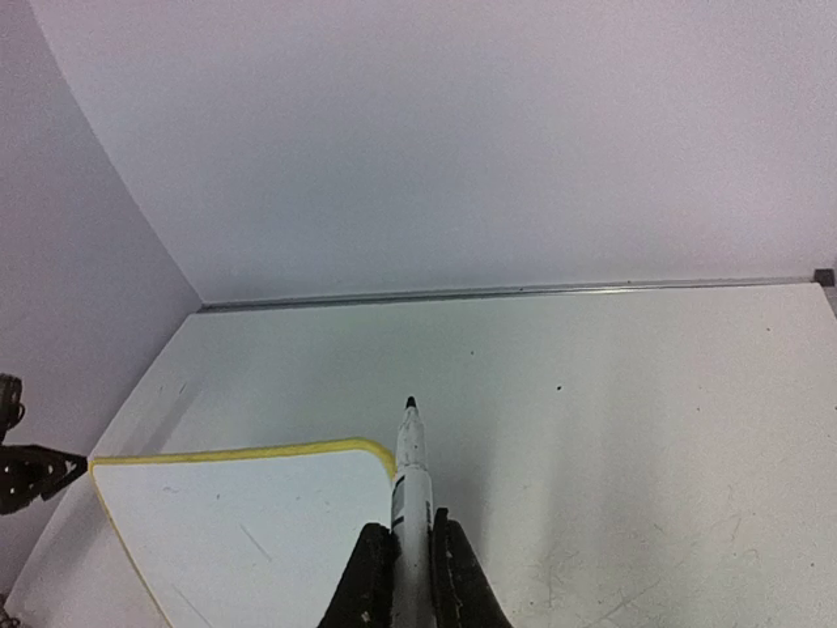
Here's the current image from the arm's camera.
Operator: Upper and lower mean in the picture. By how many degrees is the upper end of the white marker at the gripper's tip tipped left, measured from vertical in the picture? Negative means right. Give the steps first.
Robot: Ends: upper [412, 397]; lower [412, 627]
Result: 0
